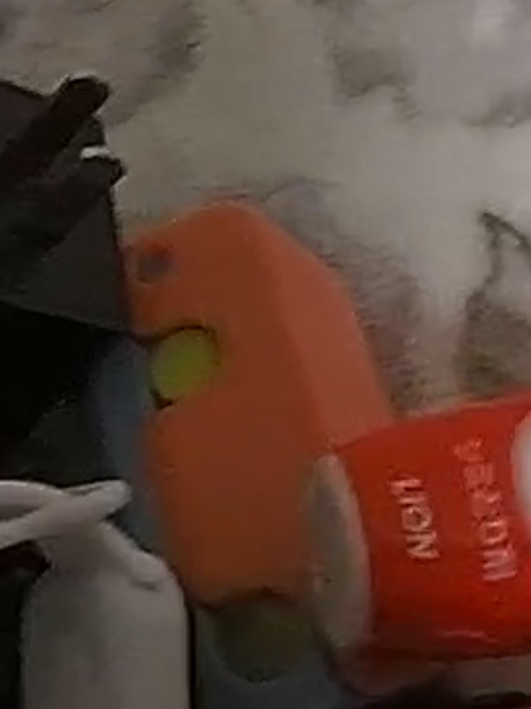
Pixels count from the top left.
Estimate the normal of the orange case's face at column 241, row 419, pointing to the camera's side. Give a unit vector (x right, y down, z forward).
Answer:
(-0.34, -0.34, -0.87)
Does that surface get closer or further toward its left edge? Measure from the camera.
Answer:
Further.
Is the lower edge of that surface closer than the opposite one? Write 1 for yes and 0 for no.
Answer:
1
